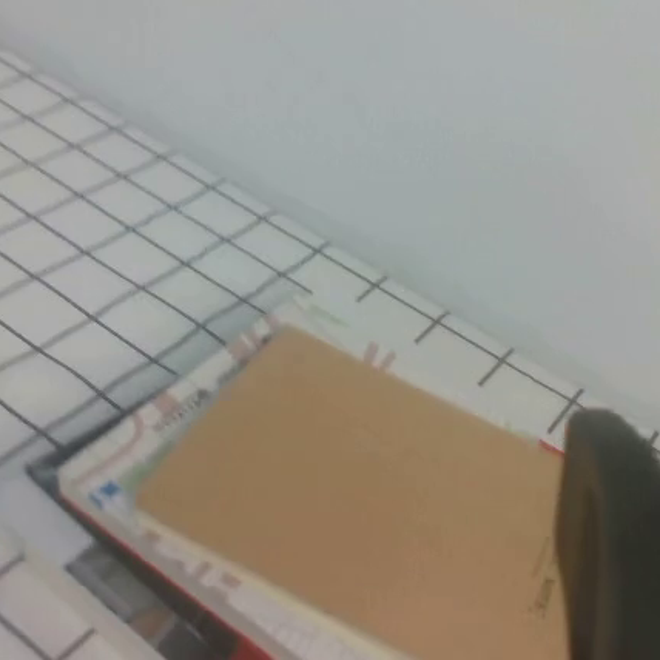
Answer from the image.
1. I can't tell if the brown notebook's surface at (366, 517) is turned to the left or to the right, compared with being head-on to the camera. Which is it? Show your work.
Normal (right, down, forward): [0.18, -0.76, -0.63]
Result: right
